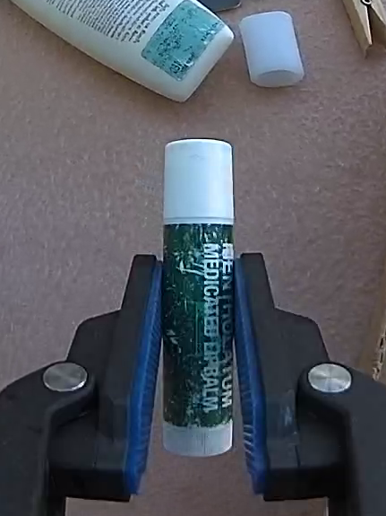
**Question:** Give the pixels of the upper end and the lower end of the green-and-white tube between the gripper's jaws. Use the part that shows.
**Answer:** 201,139 and 195,456

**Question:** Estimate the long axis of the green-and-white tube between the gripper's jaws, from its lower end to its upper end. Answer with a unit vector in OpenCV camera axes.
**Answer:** (0.02, -1.00, 0.00)

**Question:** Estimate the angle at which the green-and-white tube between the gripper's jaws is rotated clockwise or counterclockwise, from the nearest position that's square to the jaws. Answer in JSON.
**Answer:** {"direction": "CW", "degrees": 1}

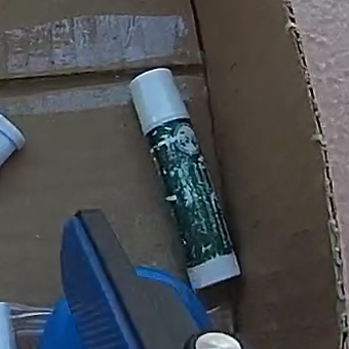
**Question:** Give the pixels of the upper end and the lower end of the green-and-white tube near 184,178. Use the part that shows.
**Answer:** 146,71 and 218,286

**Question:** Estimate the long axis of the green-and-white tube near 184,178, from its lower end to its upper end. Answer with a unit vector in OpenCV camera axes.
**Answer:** (-0.33, -0.92, 0.22)

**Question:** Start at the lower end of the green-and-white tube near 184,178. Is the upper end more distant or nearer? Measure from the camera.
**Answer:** more distant

